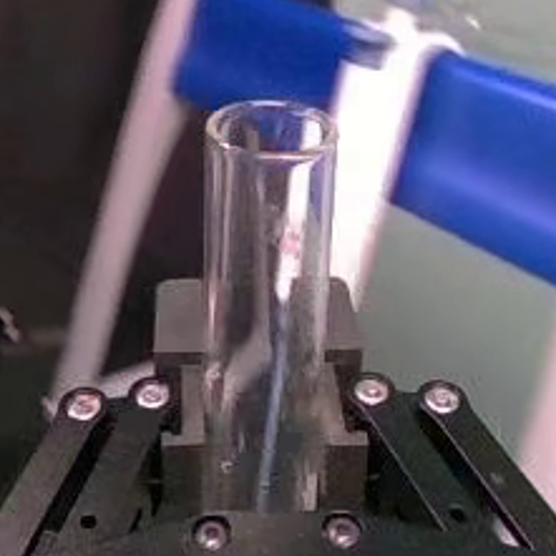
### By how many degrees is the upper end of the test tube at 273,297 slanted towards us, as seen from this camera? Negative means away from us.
24

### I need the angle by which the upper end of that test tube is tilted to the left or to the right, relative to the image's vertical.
to the right by 5 degrees

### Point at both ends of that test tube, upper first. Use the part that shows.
291,102 and 253,513

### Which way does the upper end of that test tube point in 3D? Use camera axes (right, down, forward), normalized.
[0.10, -0.92, -0.37]

